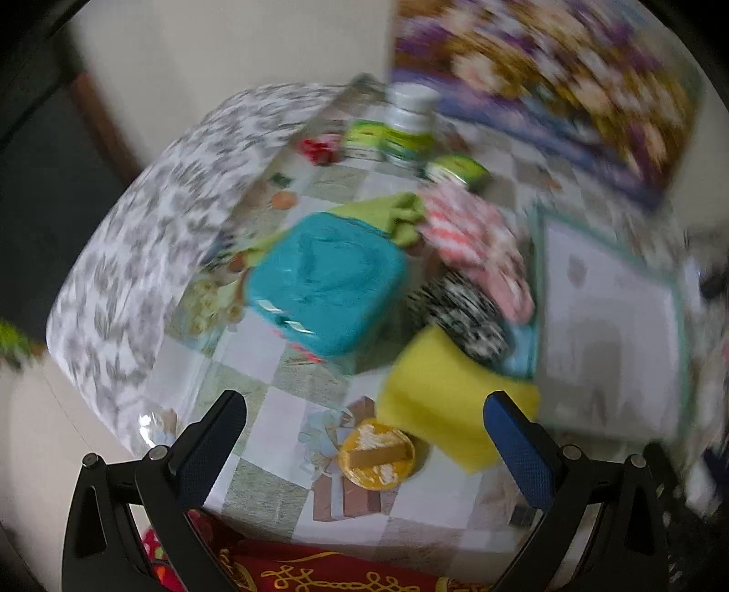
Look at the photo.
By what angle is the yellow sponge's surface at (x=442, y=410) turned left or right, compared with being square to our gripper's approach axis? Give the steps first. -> Normal (right, down, forward): x=-0.31, y=-0.09, z=-0.94
Fingers: x=-0.02, y=-0.21, z=0.98
Result: left by 20°
